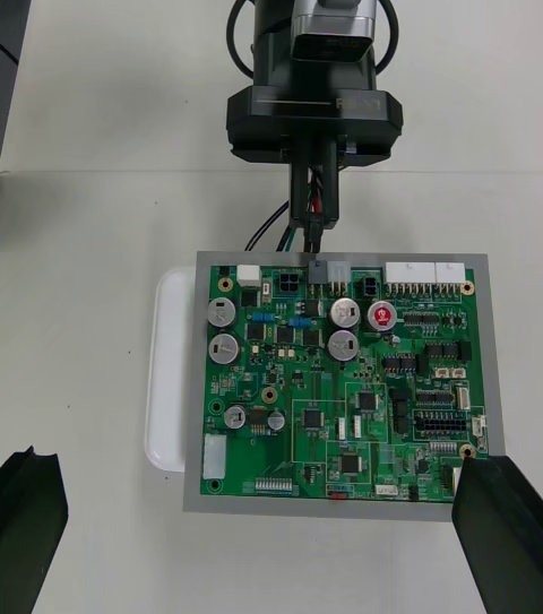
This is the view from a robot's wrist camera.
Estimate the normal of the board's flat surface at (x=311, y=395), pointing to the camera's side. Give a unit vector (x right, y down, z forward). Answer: x=-0.04, y=-0.09, z=-1.00
